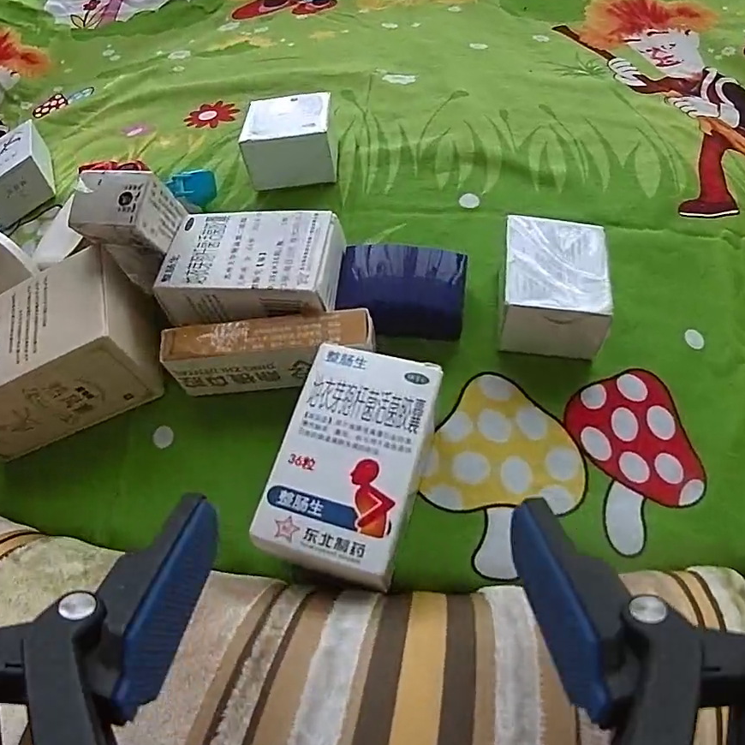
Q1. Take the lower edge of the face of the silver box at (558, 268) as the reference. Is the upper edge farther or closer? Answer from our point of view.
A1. Farther

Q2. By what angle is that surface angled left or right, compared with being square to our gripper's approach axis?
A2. 11° left

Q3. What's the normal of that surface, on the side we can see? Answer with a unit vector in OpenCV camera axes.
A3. x=-0.12, y=-0.44, z=-0.89

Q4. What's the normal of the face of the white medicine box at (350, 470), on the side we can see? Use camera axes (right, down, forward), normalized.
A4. x=-0.09, y=-0.46, z=-0.88

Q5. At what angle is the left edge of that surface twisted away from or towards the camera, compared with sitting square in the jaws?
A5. 6° away from the camera

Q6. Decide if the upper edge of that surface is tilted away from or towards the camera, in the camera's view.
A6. Away from the camera

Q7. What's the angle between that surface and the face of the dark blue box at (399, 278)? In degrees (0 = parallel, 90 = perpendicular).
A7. 9°

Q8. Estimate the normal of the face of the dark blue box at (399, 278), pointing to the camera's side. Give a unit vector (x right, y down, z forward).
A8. x=-0.10, y=-0.31, z=-0.94

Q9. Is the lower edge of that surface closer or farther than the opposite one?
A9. Closer

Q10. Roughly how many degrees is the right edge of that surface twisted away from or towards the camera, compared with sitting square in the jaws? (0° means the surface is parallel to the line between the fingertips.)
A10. 7° towards the camera

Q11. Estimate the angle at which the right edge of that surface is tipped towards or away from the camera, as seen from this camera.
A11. 4° towards the camera

